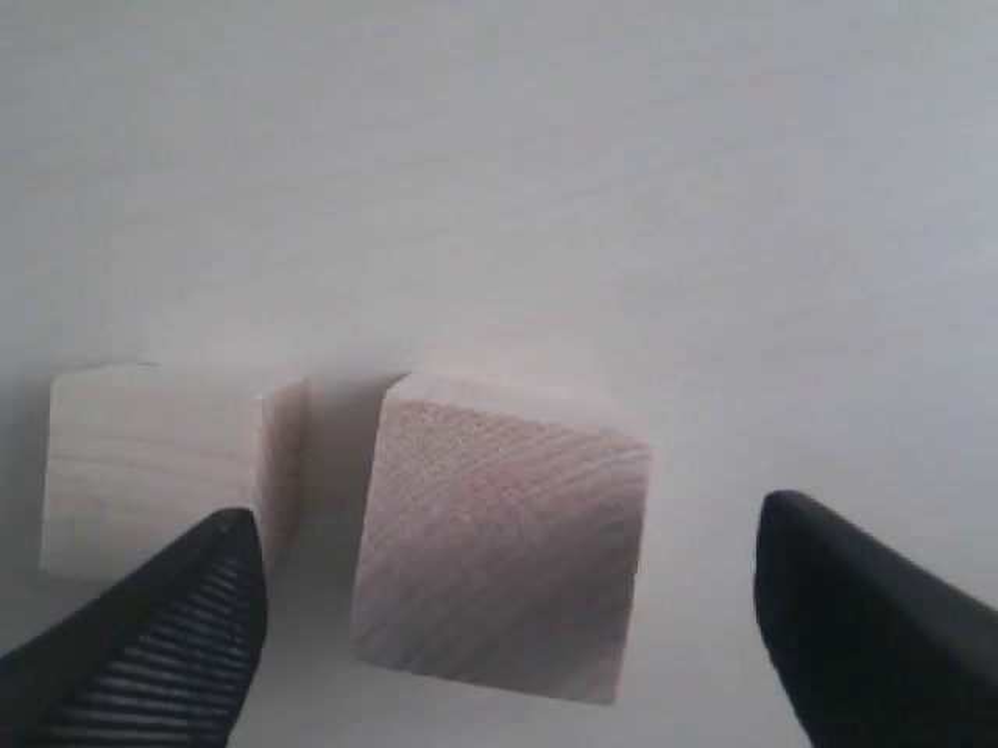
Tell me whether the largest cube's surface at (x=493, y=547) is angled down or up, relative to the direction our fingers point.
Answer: up
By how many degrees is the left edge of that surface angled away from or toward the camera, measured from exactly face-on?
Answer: toward by 1°
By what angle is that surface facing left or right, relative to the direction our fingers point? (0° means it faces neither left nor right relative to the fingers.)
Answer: 0°
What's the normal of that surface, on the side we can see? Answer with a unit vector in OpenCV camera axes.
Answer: [0.02, 0.05, -1.00]
